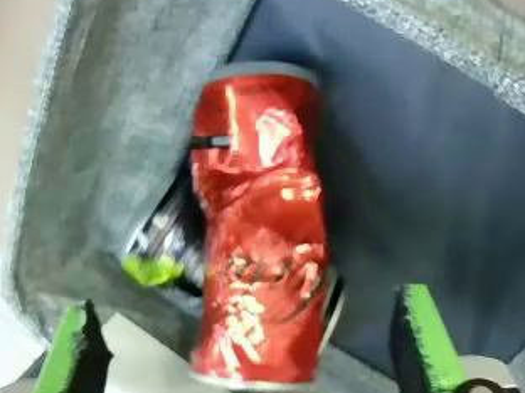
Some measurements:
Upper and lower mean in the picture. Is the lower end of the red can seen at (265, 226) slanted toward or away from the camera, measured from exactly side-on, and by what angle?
Toward by 2 degrees.

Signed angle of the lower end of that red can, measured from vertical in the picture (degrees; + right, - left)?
3

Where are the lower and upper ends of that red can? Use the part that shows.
(272, 388) and (257, 64)

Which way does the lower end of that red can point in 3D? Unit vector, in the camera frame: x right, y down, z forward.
x=0.05, y=1.00, z=-0.08

